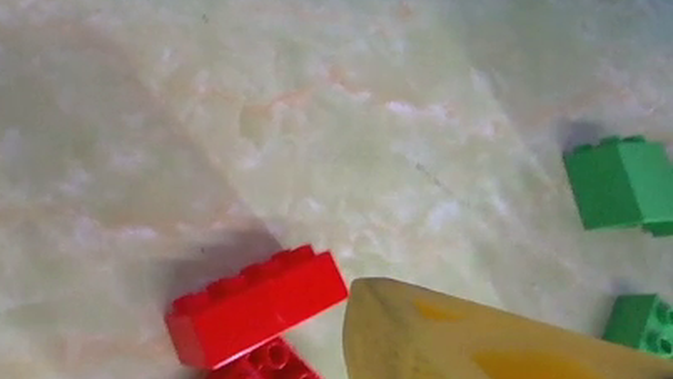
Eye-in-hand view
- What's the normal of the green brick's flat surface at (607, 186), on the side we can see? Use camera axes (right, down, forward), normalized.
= (-0.84, 0.04, -0.54)
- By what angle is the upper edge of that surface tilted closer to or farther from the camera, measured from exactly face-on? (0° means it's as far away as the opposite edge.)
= closer by 4 degrees
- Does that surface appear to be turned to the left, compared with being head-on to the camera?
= yes
